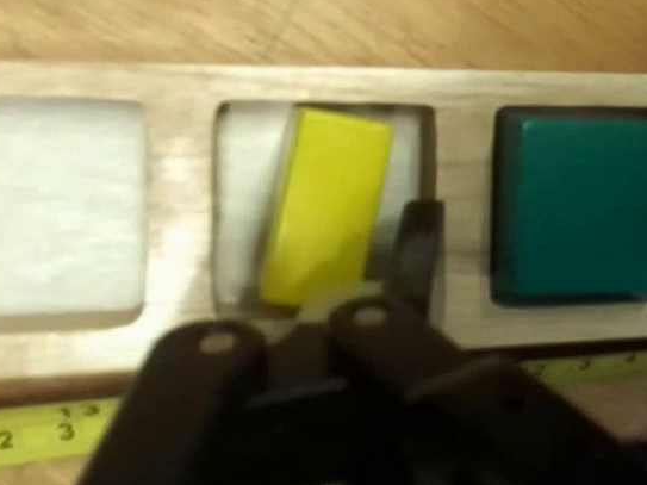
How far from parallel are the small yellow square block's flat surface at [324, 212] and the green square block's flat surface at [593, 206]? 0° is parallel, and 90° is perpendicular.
4°

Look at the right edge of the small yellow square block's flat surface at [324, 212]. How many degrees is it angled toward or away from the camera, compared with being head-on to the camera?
away by 4°

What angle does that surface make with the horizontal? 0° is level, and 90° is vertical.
6°

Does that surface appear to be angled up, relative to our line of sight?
no

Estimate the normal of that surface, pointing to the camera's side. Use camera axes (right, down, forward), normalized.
[0.07, 0.26, -0.96]

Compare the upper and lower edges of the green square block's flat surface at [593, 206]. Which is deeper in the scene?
lower

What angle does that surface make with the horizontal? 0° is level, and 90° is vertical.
2°

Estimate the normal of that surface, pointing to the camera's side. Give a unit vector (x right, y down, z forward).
[0.07, 0.20, -0.98]

